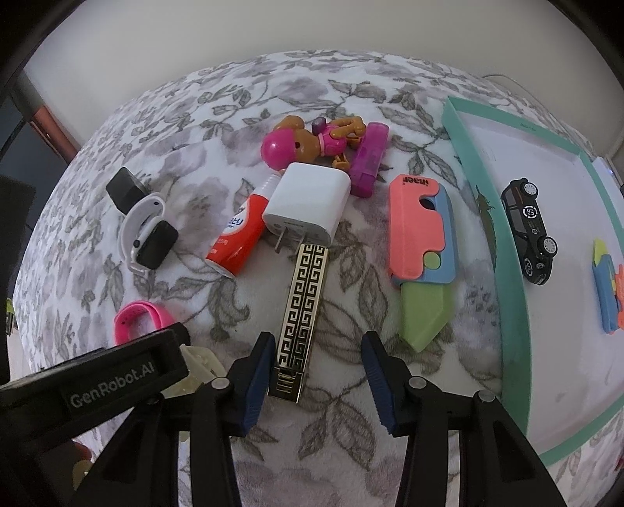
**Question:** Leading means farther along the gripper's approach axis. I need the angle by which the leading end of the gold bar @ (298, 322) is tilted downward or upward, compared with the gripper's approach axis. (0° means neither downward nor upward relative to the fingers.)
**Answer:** upward by 58 degrees

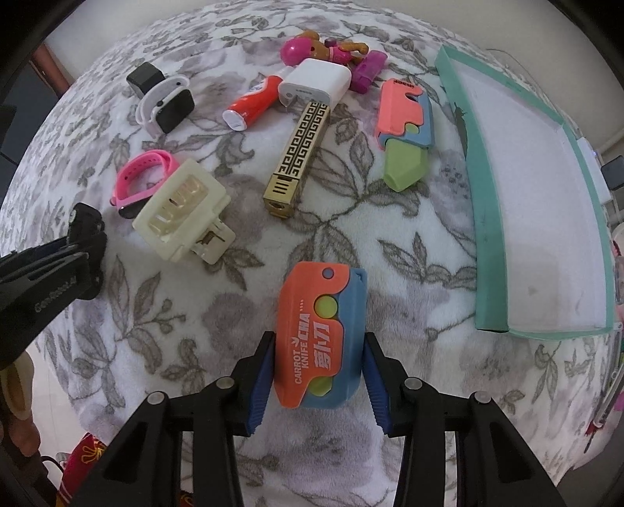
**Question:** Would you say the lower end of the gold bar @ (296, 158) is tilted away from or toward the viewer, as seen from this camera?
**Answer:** toward the viewer

